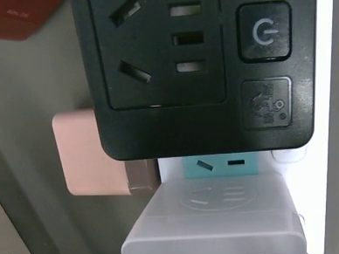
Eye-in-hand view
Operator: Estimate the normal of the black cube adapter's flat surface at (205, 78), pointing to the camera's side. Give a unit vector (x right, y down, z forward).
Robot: x=-0.14, y=0.20, z=-0.97
